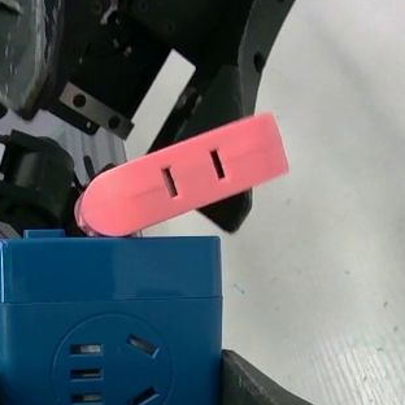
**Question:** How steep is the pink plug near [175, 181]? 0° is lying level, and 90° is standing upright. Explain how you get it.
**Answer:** Ends: left [76, 218]; right [282, 141]
Axis, right to left (right, down, forward): [-0.90, 0.33, -0.27]
Up: [-0.59, -0.47, -0.66]
Result: 33°.

